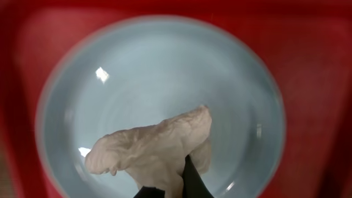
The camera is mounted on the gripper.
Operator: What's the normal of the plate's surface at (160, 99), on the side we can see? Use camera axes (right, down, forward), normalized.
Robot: [0.06, 0.31, -0.95]
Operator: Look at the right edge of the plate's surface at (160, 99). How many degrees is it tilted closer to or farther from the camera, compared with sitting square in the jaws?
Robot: farther by 4°
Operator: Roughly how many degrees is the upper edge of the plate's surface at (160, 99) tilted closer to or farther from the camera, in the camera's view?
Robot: closer by 18°
